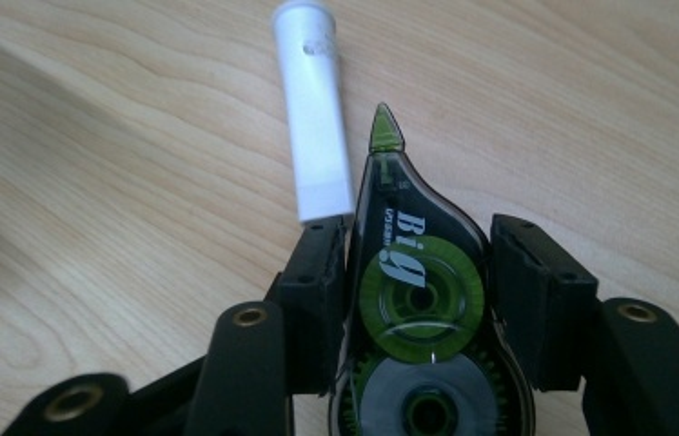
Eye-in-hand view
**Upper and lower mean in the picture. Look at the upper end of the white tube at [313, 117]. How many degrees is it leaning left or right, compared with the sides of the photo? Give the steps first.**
Ends: upper [297, 0]; lower [328, 219]
Result: 8 deg left

